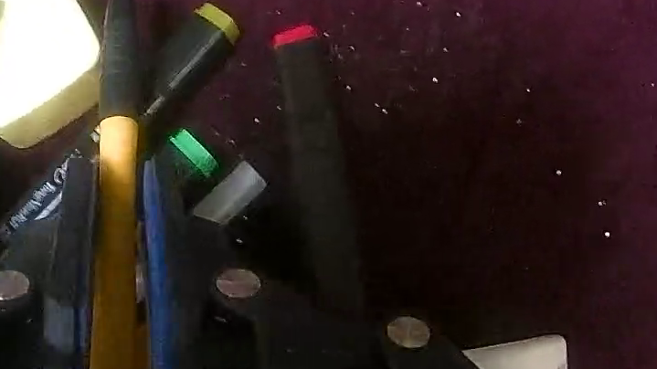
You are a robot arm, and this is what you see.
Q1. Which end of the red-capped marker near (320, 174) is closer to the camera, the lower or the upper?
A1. The lower end.

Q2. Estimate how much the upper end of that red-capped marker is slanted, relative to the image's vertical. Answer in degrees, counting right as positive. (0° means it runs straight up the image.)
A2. -10

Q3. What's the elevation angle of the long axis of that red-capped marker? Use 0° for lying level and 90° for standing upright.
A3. 4 degrees.

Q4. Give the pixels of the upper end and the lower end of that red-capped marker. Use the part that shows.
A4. (288, 28) and (342, 320)

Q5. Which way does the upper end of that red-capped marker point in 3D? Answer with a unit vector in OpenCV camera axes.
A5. (-0.19, -0.90, 0.40)

